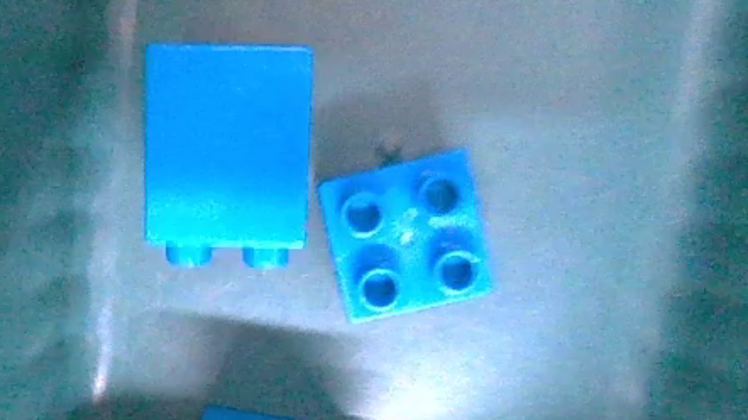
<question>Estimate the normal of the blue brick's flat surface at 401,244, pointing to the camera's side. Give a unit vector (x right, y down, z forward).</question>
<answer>[0.08, 0.09, -0.99]</answer>
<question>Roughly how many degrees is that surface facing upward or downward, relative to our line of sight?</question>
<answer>down by 8°</answer>
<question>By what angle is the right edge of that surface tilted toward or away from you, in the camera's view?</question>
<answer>away by 7°</answer>
